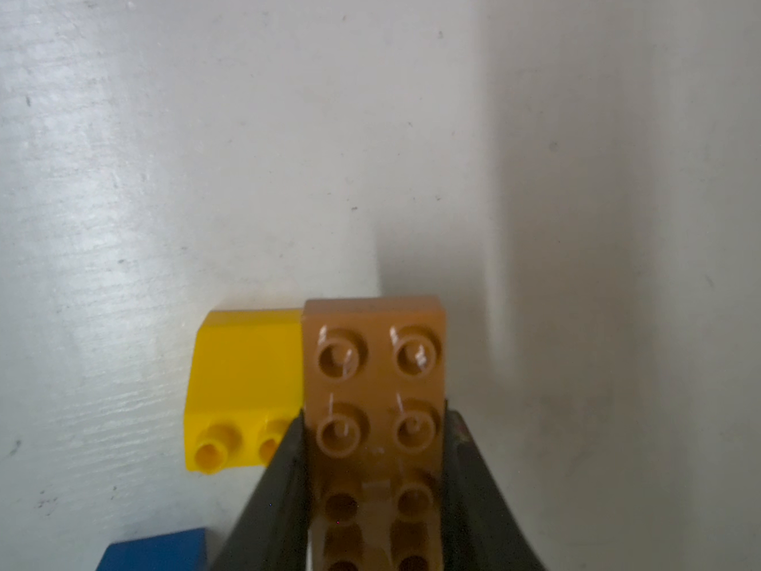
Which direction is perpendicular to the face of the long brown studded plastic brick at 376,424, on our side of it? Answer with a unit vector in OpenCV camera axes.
[0.01, 0.23, -0.97]
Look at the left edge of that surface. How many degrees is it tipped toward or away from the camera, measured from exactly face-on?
0°
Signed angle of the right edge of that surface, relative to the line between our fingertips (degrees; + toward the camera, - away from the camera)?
1
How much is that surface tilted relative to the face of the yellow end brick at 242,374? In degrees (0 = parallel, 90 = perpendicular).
52°
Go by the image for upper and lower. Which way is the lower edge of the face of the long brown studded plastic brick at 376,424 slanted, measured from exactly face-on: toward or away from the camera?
Away
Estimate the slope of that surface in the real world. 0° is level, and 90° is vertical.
14°
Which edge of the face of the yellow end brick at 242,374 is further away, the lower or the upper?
Upper
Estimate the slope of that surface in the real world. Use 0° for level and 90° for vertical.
56°
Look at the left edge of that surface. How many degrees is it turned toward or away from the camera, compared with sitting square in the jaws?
Toward by 7°
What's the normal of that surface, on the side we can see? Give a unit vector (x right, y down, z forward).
[0.15, -0.61, -0.78]
